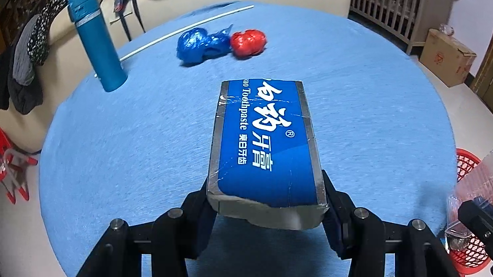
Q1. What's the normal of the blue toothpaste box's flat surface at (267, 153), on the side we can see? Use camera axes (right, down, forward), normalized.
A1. x=0.00, y=-0.59, z=-0.81

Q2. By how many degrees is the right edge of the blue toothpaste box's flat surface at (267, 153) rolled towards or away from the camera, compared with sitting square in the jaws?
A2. 3 degrees away from the camera

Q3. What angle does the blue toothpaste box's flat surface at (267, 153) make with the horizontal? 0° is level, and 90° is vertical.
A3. 7 degrees

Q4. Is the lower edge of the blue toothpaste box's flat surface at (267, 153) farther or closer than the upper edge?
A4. closer

